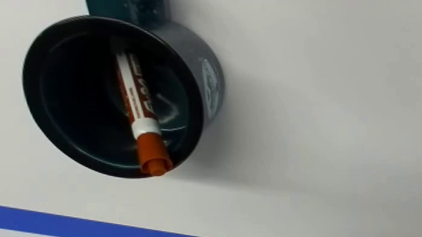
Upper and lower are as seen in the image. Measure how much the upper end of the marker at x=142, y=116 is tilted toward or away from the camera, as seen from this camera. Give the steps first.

Ends: upper x=123, y=51; lower x=159, y=176
Axis, lower to upper (right, down, forward): x=-0.23, y=-0.74, z=0.63
Result: 41° away

